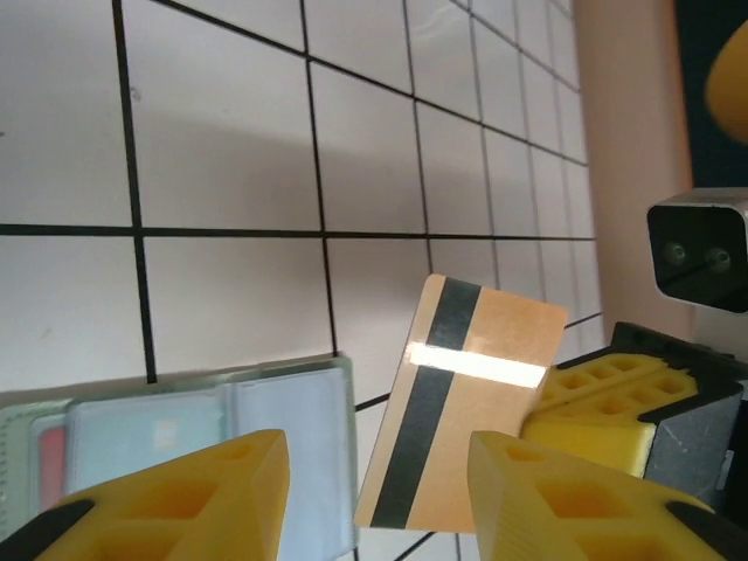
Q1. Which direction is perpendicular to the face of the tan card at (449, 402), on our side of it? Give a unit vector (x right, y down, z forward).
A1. [0.21, 0.18, -0.96]

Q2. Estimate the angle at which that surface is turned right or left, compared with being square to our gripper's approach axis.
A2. right by 13°

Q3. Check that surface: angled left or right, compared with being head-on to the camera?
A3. right

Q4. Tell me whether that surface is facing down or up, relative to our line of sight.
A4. down

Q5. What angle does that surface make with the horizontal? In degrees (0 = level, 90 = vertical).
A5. 39°

